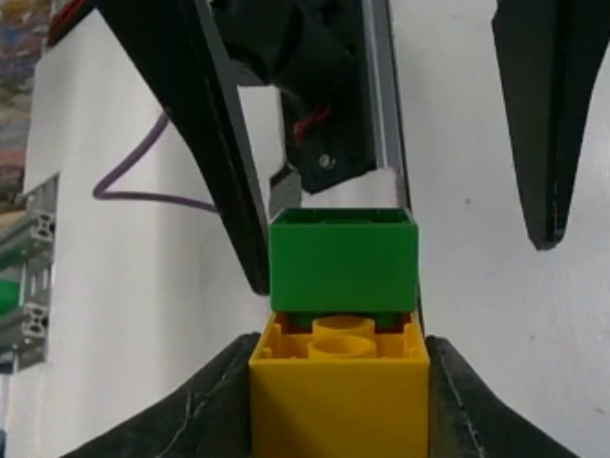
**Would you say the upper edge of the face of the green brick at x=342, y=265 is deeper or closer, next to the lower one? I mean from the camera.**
closer

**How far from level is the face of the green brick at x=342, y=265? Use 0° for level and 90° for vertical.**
49 degrees

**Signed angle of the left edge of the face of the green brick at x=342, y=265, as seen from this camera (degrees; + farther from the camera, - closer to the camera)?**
1

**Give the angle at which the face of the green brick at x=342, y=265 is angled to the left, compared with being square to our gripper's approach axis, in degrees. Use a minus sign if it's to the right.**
-3

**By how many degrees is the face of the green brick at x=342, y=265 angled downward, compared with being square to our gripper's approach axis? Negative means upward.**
-39

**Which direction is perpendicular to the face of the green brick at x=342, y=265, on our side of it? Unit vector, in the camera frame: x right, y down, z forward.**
(-0.06, 0.15, -0.99)

